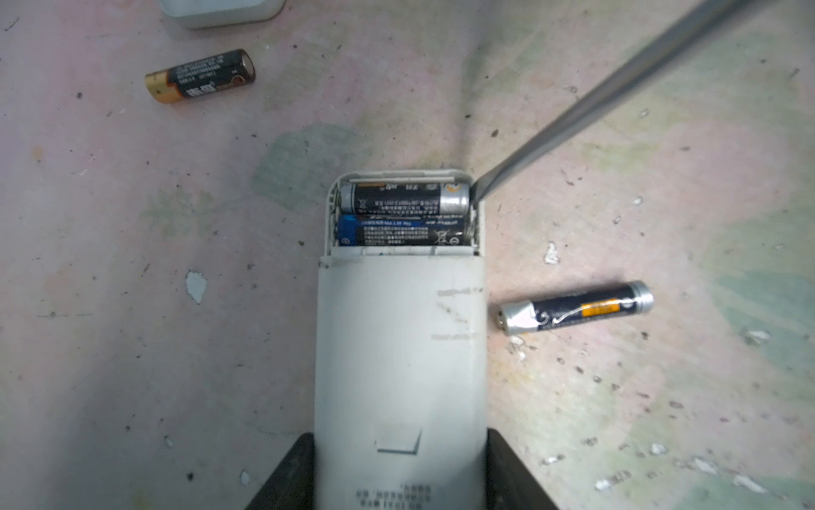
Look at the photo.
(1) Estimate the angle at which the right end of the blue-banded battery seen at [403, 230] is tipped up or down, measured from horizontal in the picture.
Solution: 0°
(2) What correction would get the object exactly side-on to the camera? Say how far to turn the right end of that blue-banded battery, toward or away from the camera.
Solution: Turn it 3° away from the camera
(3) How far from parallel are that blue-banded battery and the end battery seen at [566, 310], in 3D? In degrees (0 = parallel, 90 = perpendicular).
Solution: 14°
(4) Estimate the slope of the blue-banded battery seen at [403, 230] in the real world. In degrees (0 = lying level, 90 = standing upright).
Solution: 5°
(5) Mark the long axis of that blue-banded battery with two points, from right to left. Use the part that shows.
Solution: [470, 231] and [336, 230]
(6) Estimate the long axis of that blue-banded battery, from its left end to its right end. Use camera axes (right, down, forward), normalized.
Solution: [1.00, 0.01, -0.03]
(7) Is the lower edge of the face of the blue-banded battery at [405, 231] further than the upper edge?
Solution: No
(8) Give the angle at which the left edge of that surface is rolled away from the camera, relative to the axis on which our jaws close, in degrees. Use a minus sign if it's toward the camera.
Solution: 5
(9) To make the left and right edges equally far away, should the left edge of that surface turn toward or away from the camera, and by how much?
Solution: Turn it 2° toward the camera
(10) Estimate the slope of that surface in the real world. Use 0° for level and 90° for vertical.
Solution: 5°
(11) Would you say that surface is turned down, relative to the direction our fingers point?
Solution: No
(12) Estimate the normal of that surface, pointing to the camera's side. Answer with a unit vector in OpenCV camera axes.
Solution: [-0.03, -0.11, -0.99]
